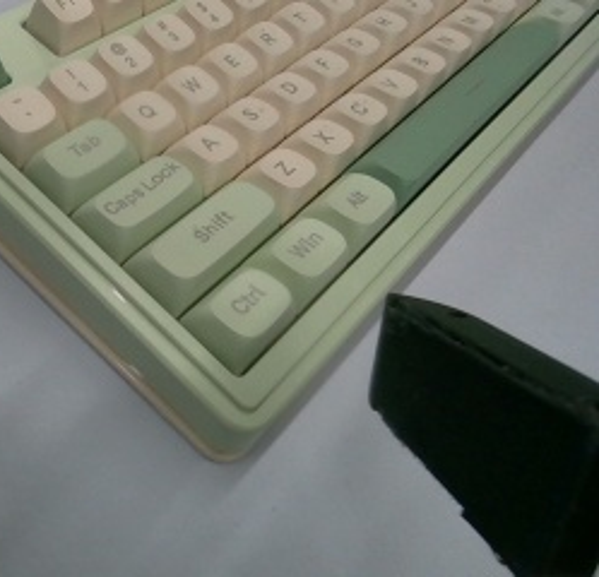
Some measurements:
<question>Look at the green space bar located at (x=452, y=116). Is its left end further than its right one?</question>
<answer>no</answer>
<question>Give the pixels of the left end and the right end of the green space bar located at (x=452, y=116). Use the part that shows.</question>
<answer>(x=374, y=192) and (x=551, y=20)</answer>
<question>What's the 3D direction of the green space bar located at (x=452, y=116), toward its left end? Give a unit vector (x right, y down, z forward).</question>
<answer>[-0.52, 0.56, -0.64]</answer>
